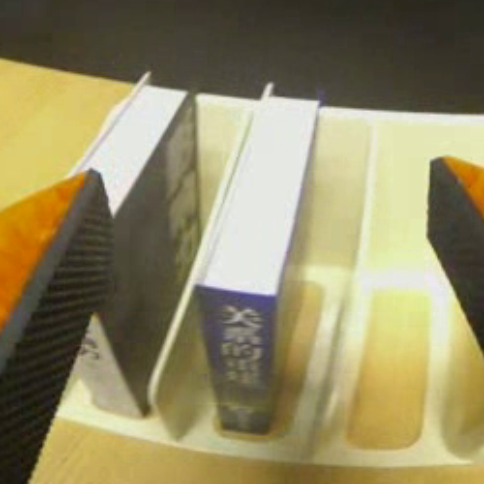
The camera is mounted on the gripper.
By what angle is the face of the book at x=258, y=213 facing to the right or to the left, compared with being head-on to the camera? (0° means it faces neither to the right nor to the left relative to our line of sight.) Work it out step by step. Normal (right, down, forward): (0.01, -0.63, -0.77)
Result: 2 degrees right
